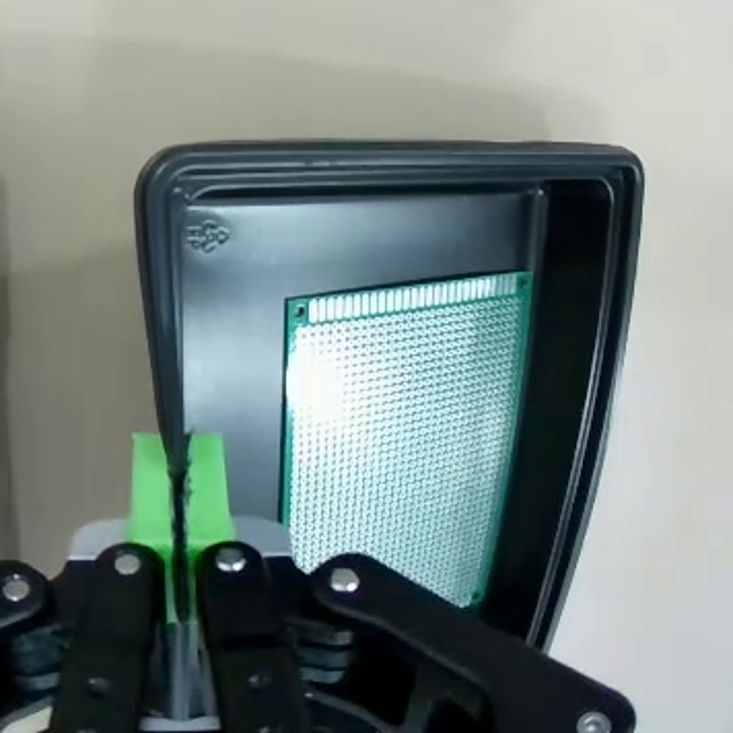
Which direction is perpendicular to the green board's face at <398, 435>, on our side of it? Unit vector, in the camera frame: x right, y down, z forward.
[0.38, 0.34, -0.86]
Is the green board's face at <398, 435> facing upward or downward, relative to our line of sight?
Down
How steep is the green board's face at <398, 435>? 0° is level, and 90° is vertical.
3°
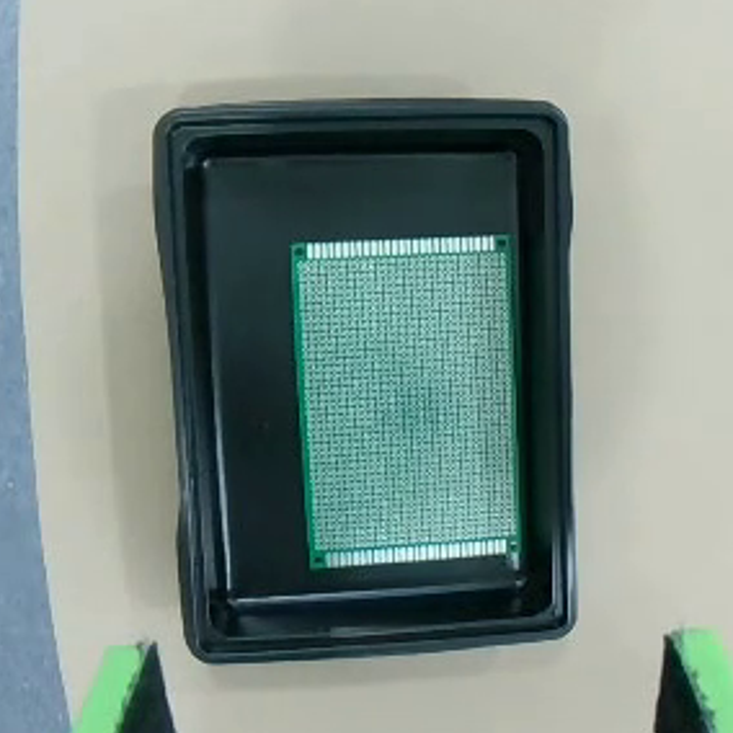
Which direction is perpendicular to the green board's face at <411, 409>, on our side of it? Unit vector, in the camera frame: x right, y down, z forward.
[0.07, 0.09, -0.99]
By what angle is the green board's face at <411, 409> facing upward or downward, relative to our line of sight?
8° down
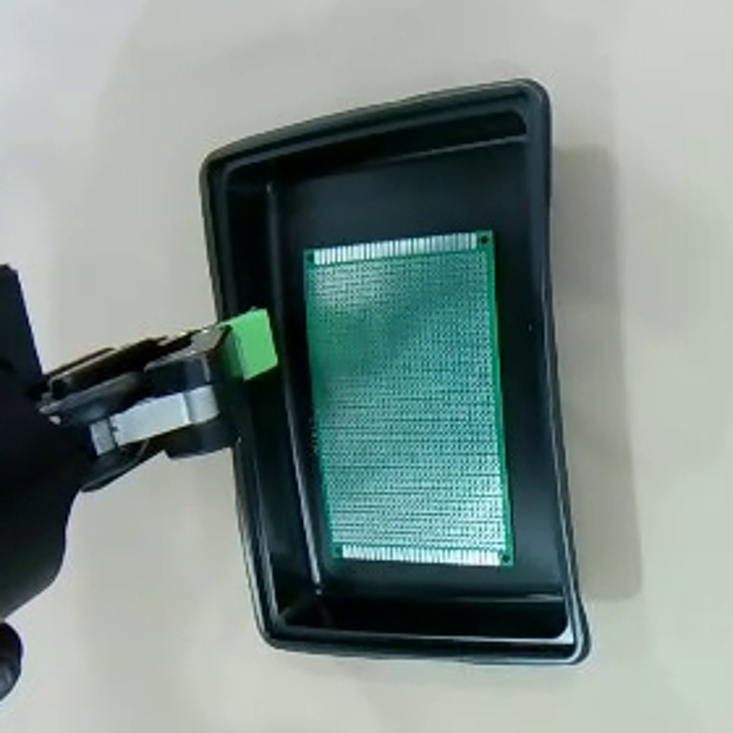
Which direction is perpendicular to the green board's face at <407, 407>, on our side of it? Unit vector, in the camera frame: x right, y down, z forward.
[-0.52, 0.12, -0.84]
